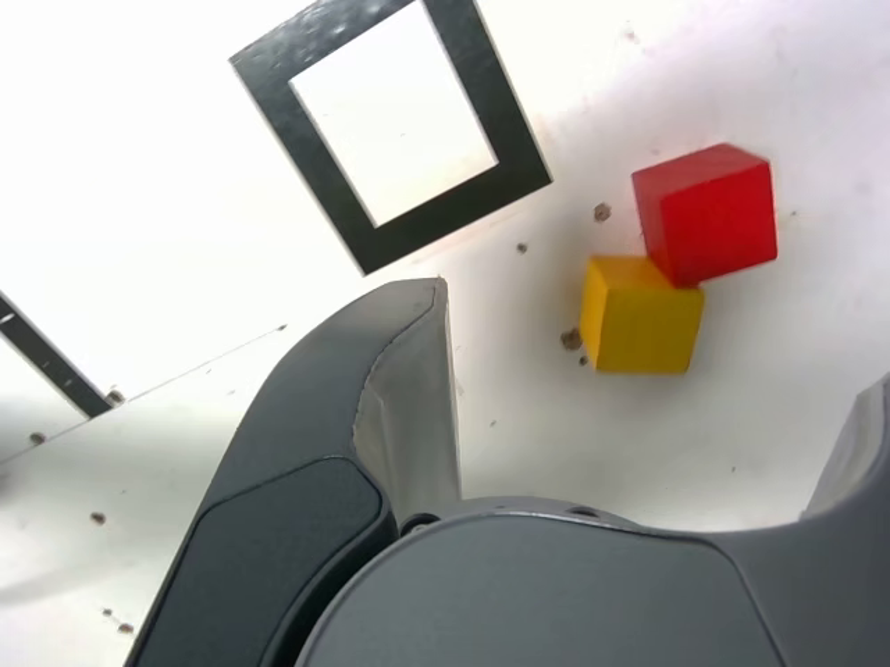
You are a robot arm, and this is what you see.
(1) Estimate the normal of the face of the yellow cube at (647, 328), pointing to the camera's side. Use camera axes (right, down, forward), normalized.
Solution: (-0.02, 0.45, -0.89)
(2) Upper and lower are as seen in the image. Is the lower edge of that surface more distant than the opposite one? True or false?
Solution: True.
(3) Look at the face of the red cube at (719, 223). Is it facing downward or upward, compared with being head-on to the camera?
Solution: Down.
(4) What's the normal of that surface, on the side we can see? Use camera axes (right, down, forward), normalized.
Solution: (-0.04, 0.46, -0.89)
